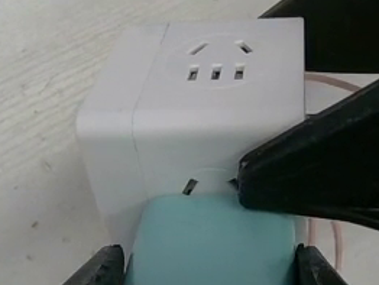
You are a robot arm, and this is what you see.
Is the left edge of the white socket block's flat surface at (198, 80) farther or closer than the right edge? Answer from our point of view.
farther
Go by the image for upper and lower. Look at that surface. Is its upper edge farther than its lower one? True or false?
true
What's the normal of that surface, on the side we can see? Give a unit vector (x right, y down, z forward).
x=-0.16, y=-0.77, z=-0.61
